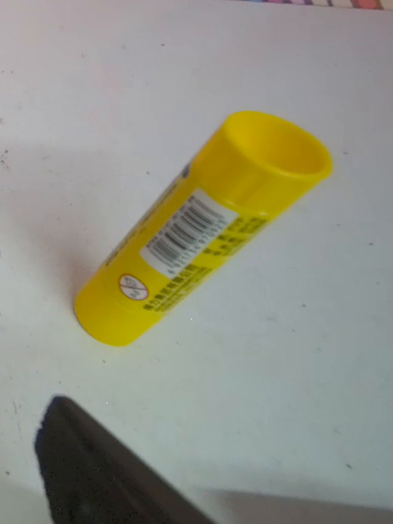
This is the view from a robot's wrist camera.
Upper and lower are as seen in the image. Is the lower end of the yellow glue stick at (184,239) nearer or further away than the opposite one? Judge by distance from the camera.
further away

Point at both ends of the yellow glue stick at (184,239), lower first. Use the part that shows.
(91,334) and (295,125)

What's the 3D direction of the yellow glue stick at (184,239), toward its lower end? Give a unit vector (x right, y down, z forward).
(-0.52, 0.59, 0.62)

